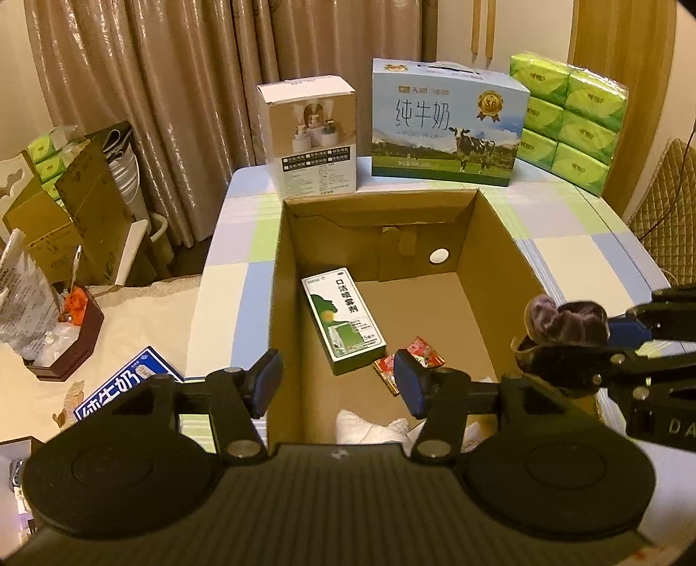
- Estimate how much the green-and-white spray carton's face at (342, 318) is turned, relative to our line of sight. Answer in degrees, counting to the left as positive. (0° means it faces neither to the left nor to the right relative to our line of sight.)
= 0
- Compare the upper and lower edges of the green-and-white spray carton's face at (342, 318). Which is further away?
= upper
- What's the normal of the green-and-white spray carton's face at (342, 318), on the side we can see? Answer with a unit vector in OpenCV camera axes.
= x=0.01, y=-0.66, z=-0.75
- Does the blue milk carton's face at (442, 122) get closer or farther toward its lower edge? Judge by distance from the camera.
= farther
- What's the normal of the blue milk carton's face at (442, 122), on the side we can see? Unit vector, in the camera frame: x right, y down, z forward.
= x=-0.08, y=0.74, z=-0.67
